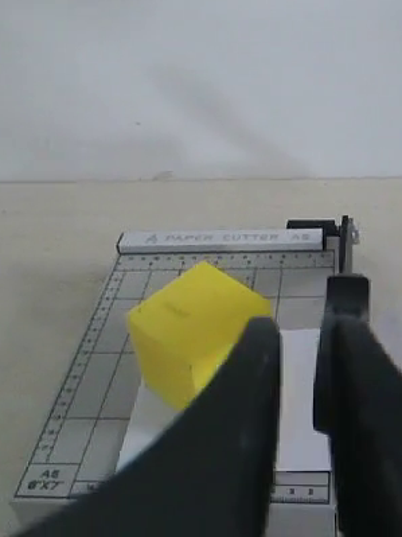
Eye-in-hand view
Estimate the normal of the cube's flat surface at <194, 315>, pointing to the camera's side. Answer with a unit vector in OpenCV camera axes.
x=-0.14, y=-0.74, z=-0.66
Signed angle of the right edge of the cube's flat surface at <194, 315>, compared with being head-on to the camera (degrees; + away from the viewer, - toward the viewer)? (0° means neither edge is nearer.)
-12
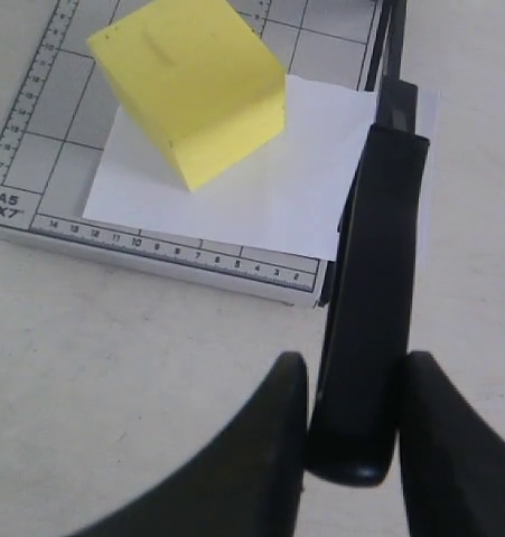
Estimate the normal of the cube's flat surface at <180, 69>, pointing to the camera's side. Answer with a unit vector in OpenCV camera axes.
x=-0.04, y=-0.21, z=-0.98
